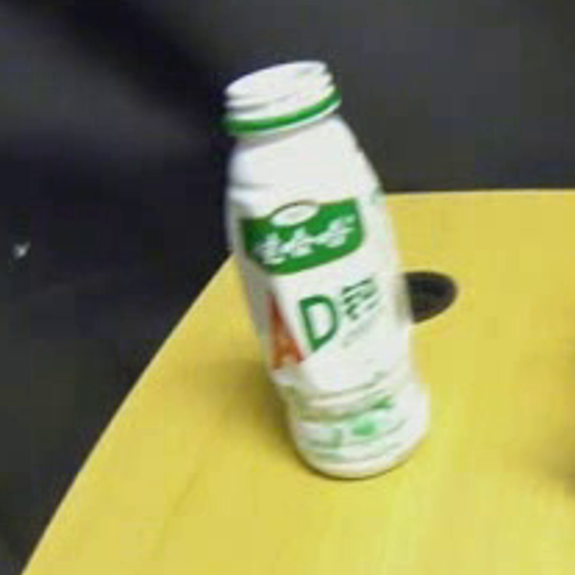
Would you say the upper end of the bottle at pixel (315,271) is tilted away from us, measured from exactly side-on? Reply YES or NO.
NO

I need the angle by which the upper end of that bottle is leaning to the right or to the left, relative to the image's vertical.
14° left

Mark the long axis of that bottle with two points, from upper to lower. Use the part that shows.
(273,67) and (373,474)

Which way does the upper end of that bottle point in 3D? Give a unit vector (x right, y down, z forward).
x=-0.25, y=-0.91, z=-0.33

